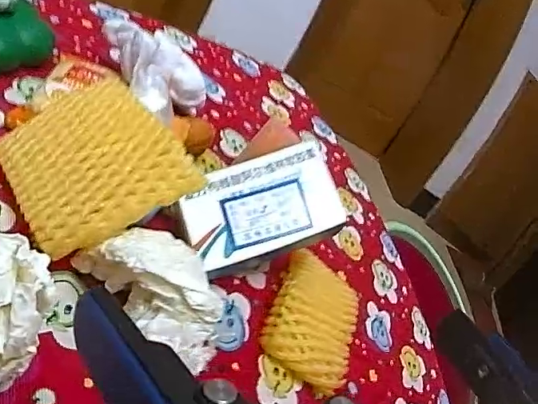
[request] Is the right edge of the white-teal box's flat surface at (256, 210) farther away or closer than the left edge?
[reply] Farther away.
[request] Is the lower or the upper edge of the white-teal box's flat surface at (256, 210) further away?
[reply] Upper.
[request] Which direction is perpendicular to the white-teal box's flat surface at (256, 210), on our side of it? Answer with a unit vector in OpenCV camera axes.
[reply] x=0.21, y=-0.42, z=-0.88
